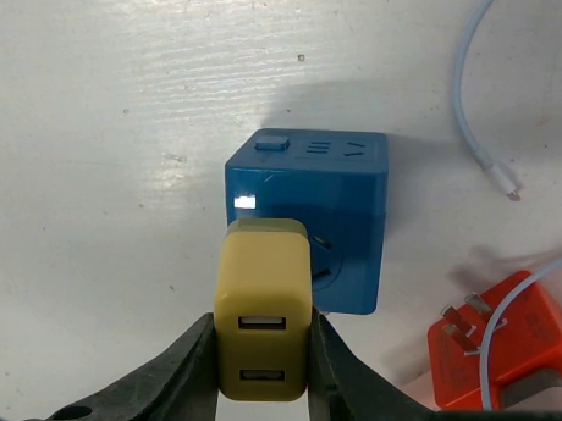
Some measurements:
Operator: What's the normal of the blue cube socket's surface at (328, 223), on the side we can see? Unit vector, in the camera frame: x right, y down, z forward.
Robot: x=-0.17, y=0.39, z=-0.90
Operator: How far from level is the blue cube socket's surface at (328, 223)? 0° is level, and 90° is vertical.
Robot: 1 deg.
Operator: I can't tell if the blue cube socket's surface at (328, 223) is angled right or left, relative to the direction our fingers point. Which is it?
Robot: Left.
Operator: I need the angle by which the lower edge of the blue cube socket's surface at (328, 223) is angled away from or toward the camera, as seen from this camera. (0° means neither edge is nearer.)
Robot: Away from the camera by 25 deg.
